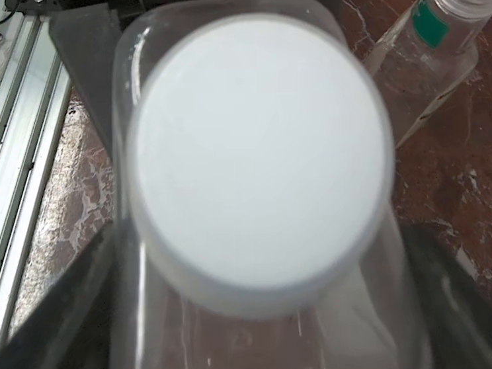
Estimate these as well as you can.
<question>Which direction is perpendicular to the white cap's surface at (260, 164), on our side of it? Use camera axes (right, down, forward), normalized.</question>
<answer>x=0.04, y=-0.14, z=-0.99</answer>
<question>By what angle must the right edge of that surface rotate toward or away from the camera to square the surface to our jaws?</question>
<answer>Turn it 4 degrees toward the camera</answer>
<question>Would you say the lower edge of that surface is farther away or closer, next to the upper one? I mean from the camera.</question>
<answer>Closer</answer>
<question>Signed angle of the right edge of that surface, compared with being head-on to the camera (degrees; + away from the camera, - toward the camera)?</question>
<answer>4</answer>
